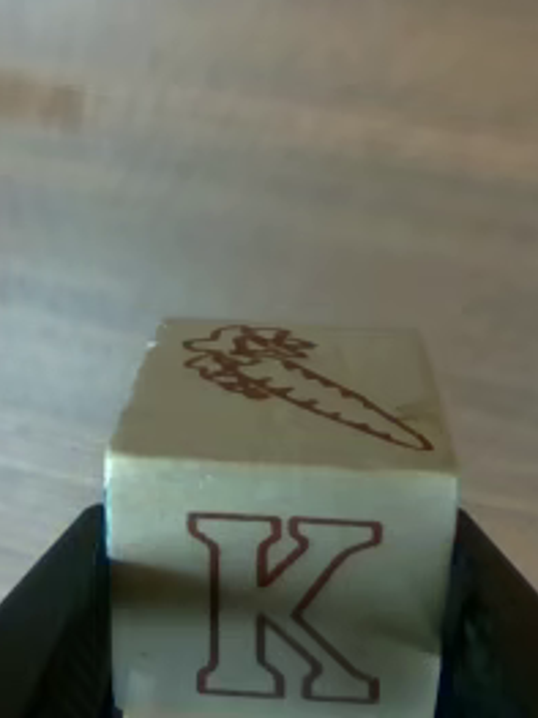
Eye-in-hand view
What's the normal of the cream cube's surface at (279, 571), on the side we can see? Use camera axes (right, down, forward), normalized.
[-0.04, 0.41, -0.91]
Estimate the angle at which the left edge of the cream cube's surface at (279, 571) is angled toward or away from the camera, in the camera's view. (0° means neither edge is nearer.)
2° away from the camera
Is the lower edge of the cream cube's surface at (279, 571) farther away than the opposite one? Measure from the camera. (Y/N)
Y
